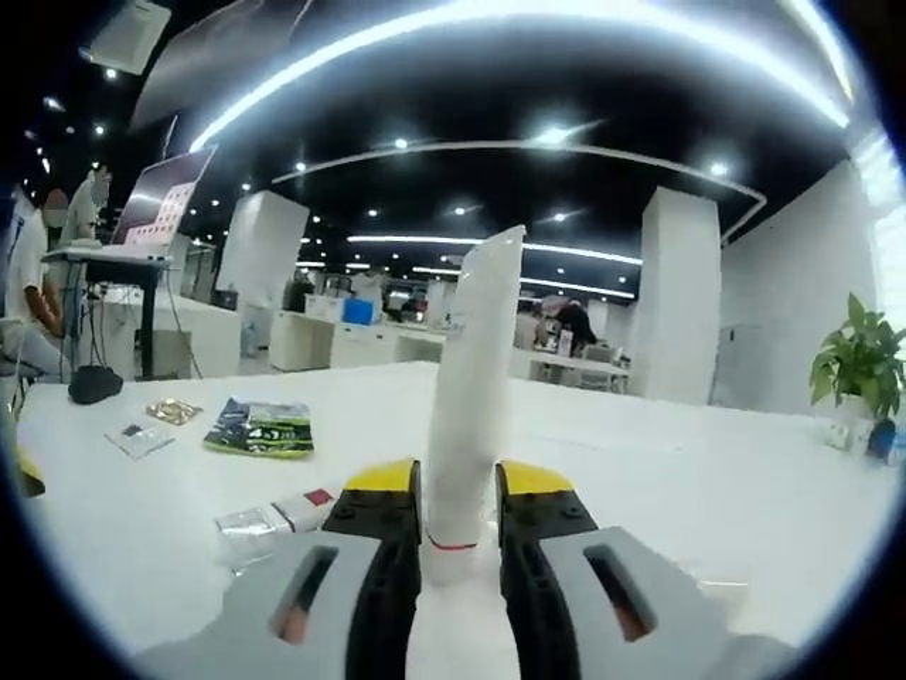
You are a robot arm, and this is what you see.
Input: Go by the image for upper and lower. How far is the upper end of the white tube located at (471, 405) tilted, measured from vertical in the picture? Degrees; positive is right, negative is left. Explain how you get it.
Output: Ends: upper (498, 222); lower (438, 583)
Result: 9
